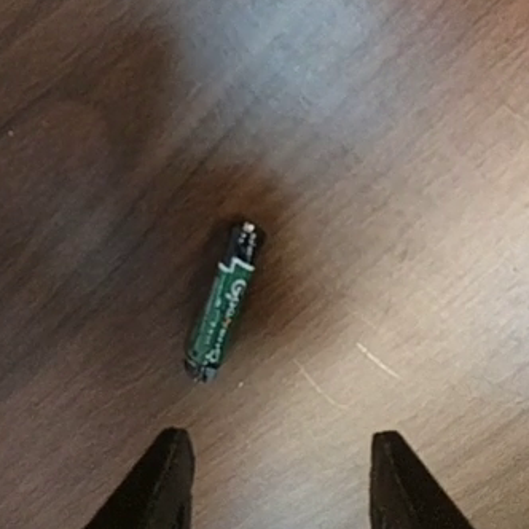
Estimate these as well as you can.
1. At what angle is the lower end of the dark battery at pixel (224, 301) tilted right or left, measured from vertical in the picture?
left by 20 degrees
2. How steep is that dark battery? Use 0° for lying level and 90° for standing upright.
1 degree
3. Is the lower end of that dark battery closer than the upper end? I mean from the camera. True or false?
false
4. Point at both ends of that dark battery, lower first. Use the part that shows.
(195, 379) and (253, 223)
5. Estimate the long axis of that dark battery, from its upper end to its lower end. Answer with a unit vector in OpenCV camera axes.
x=-0.34, y=0.91, z=0.22
